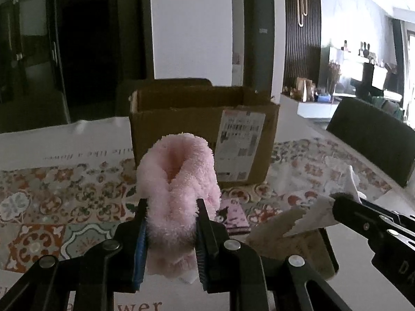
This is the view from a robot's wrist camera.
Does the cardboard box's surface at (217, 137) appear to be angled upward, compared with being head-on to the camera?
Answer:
Nope
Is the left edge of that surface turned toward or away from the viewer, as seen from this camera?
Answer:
Toward
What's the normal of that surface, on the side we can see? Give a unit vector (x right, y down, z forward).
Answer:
[0.25, 0.51, -0.82]
